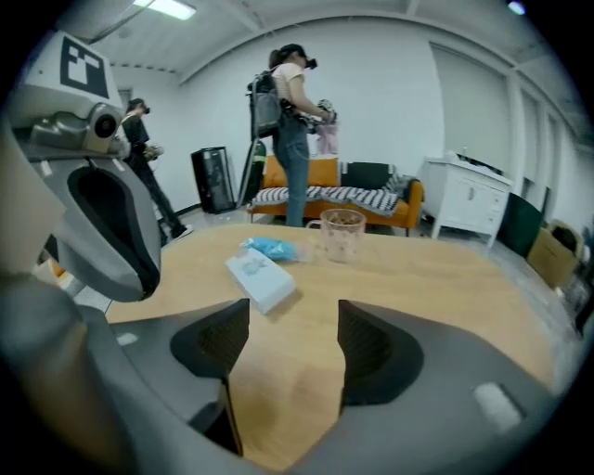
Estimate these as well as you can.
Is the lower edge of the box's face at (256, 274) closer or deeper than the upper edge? closer
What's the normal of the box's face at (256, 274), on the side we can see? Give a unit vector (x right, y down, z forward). [-0.04, -0.85, -0.53]
